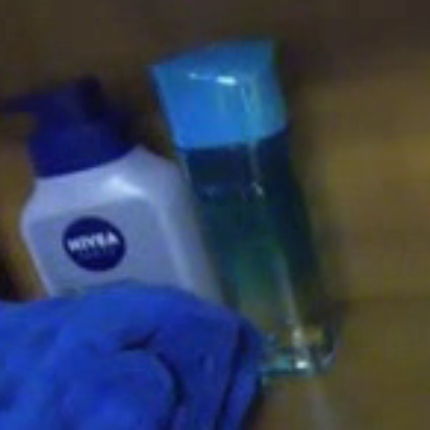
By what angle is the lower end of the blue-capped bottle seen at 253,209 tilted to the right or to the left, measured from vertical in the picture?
right by 17°
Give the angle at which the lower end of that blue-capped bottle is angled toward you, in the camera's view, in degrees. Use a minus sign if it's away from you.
-26
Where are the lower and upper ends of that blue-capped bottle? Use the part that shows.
304,374 and 207,46
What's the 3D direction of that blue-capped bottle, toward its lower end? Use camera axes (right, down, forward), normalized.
x=0.26, y=0.87, z=0.41
